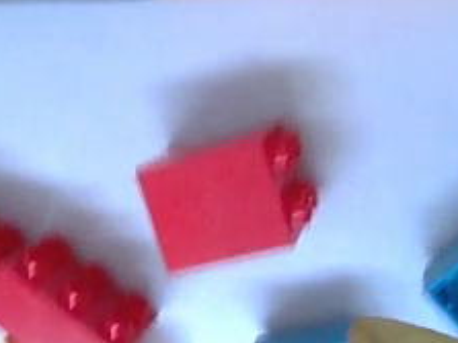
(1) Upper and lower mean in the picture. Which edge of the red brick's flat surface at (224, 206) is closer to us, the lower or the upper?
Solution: upper
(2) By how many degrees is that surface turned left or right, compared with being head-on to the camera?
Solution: left by 14°
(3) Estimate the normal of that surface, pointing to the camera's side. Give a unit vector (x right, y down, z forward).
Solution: (-0.23, 0.21, -0.95)
